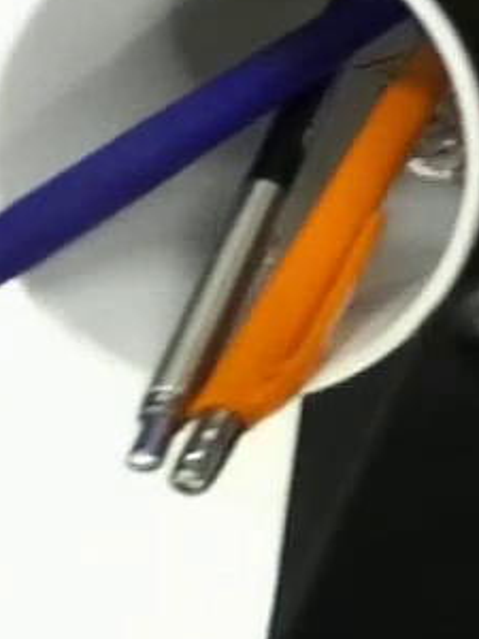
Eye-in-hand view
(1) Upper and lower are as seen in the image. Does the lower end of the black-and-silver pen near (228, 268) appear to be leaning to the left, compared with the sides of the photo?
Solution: yep
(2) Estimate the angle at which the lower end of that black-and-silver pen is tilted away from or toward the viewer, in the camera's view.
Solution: toward by 36°
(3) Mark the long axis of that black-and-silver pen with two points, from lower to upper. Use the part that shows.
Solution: (136, 470) and (312, 84)
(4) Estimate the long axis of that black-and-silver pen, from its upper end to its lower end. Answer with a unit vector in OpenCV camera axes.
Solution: [-0.27, 0.79, -0.56]
